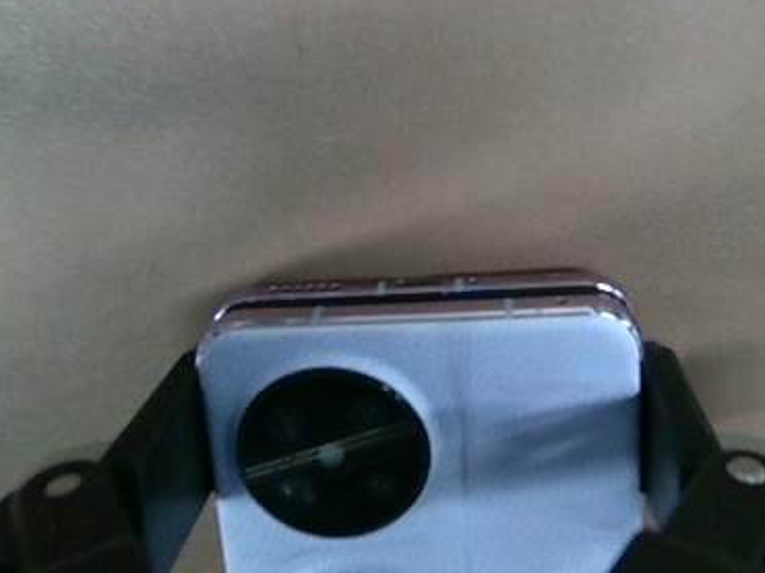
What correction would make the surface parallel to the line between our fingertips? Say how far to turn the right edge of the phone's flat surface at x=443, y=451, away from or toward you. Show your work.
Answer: Normal (right, down, forward): [-0.04, 0.42, -0.91]
Line between the fingertips: [0.99, 0.00, -0.12]
Result: turn it 4° toward me
